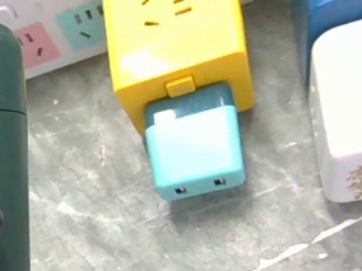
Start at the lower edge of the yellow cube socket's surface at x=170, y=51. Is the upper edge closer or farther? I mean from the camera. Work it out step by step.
Normal (right, down, forward): (-0.18, -0.34, -0.92)
Result: farther
